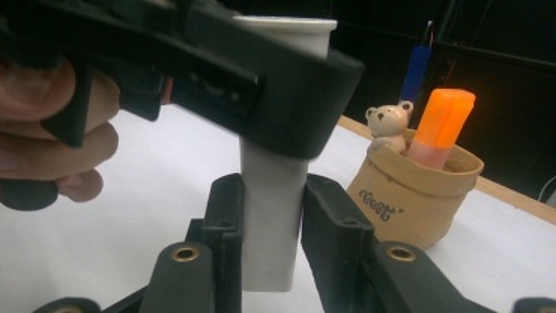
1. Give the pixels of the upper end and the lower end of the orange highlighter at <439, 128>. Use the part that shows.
<456, 88> and <423, 165>
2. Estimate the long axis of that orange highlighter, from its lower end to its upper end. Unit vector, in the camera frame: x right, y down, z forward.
x=0.12, y=-0.87, z=-0.47
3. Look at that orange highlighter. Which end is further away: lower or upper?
lower
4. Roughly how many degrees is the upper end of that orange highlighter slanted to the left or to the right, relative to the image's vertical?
right by 23 degrees
